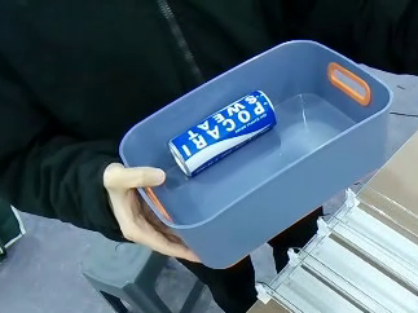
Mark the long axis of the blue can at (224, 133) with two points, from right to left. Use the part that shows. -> (272, 104) and (176, 163)
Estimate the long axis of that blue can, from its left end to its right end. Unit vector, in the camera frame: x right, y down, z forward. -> (0.83, -0.53, 0.17)
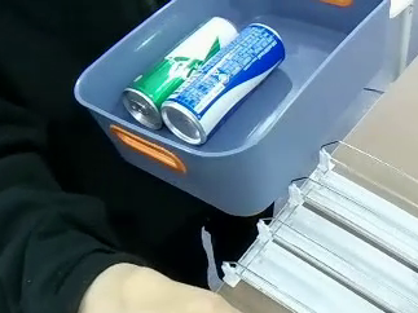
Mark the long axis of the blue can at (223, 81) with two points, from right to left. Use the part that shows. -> (277, 33) and (172, 132)
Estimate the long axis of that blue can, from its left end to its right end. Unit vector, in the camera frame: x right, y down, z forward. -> (0.62, -0.68, 0.39)
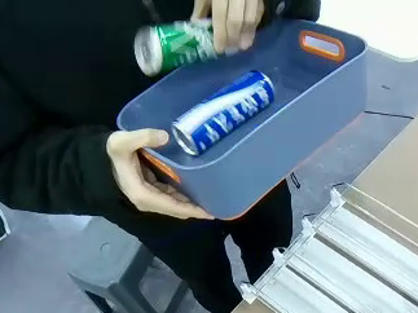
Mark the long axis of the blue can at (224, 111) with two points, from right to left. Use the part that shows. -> (270, 81) and (178, 143)
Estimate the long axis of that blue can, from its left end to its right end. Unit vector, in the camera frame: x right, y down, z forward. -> (0.77, -0.57, 0.28)
